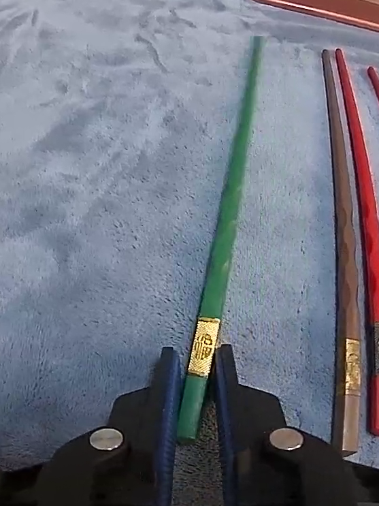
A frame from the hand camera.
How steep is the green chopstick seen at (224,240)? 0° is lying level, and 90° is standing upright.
1°.
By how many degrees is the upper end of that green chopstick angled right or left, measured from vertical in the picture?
10° right.
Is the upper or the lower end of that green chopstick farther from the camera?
Upper.
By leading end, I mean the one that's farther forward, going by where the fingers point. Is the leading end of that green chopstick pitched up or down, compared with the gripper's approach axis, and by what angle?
40° up.
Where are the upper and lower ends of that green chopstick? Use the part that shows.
(259,36) and (184,442)
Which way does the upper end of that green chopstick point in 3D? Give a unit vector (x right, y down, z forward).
x=0.19, y=-0.81, z=0.55
